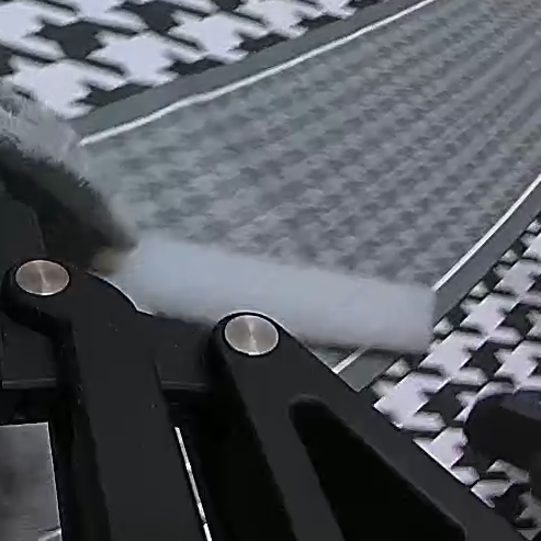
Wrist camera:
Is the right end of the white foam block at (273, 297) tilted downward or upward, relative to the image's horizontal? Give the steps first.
Ends: right (436, 324); left (110, 257)
Result: Downward.
